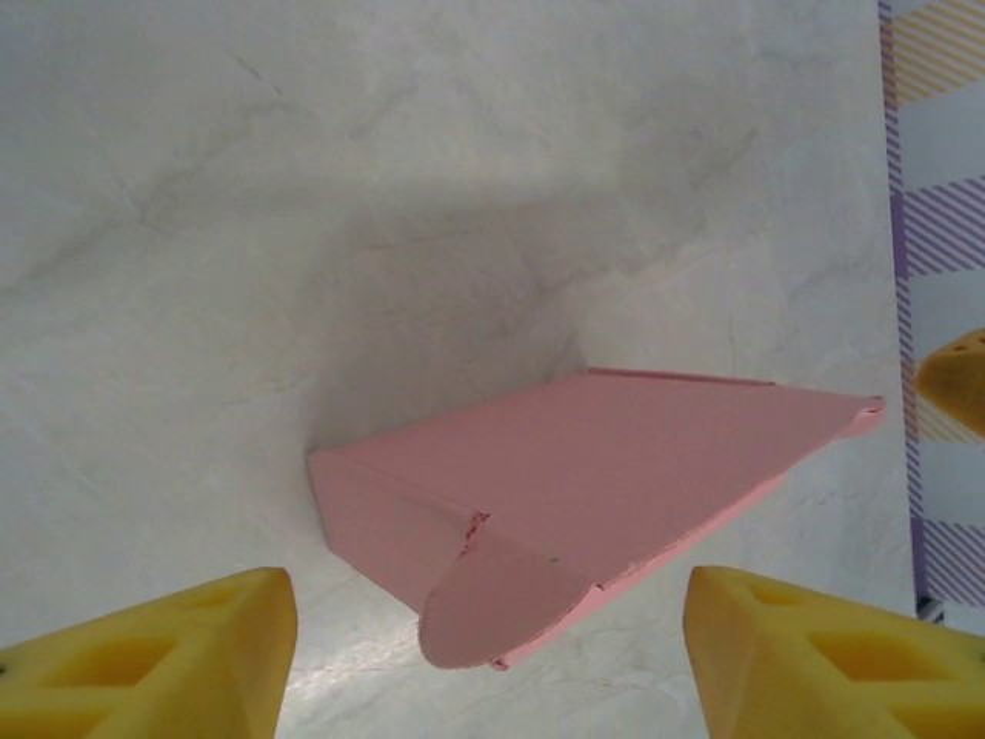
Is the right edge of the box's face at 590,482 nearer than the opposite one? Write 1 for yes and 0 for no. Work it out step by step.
Normal (right, down, forward): [-0.12, -0.97, -0.20]
Result: 1
